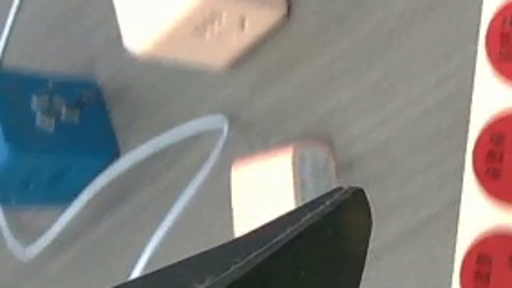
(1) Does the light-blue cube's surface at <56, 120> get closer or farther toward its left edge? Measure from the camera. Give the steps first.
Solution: Normal (right, down, forward): [0.55, -0.50, -0.67]
Result: closer
